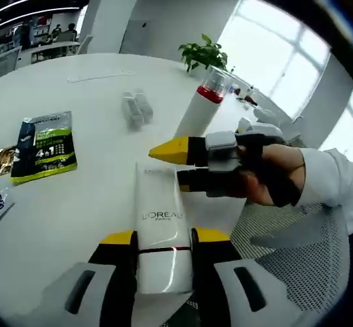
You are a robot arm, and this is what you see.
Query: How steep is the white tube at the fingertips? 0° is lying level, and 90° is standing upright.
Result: 9 deg
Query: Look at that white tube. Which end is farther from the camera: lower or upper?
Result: the upper end
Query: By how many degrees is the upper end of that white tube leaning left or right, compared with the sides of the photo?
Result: left by 6 deg
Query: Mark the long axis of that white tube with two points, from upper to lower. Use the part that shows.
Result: [156, 162] and [169, 294]
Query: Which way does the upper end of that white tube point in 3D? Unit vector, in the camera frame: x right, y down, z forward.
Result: x=-0.16, y=-0.64, z=0.75
